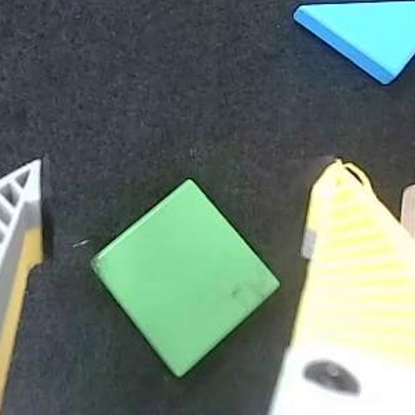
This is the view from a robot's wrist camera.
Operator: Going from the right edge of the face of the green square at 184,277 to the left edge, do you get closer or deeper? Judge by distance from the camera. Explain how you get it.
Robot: Normal (right, down, forward): [0.20, -0.14, -0.97]
Result: Closer
